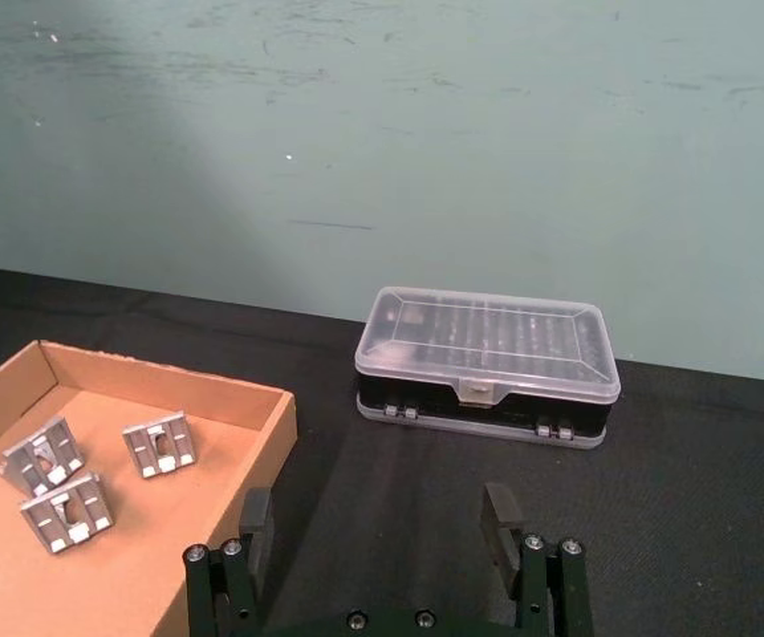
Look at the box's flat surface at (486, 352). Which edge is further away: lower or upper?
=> The upper edge
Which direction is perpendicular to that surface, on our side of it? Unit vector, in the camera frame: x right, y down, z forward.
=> [-0.02, -0.80, -0.60]
